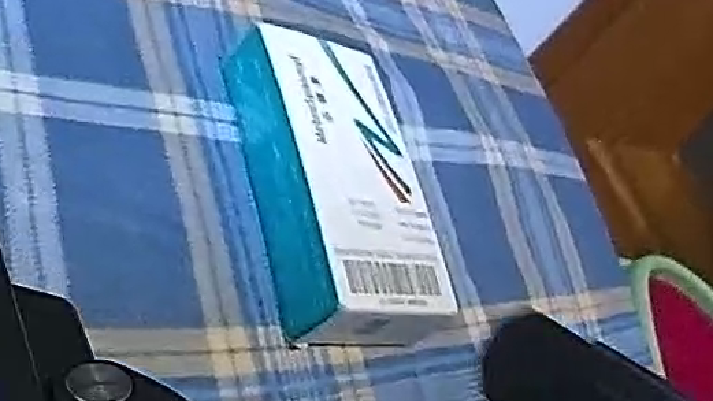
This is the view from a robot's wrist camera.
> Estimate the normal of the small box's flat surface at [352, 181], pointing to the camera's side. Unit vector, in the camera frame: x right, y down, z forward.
[0.67, -0.50, -0.56]
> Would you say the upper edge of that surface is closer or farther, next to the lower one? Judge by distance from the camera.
Farther.
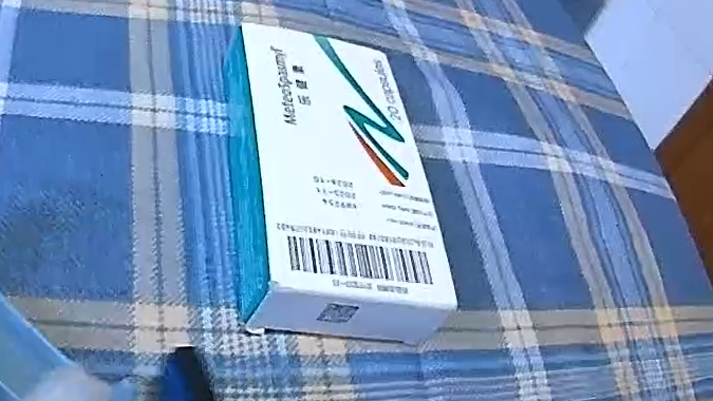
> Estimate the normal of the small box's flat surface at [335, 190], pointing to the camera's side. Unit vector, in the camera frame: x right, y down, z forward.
[0.43, -0.59, -0.69]
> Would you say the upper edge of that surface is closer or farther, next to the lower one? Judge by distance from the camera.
Farther.
